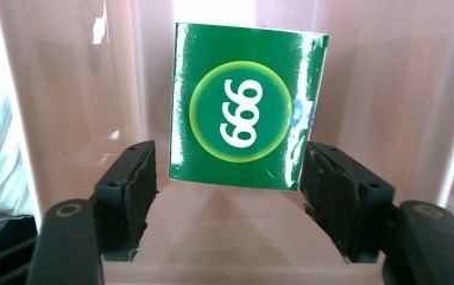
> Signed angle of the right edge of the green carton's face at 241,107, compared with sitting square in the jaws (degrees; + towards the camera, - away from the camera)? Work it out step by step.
Normal (right, down, forward): (0.02, 0.28, -0.96)
Line between the fingertips: (1.00, 0.01, 0.09)
Result: 4
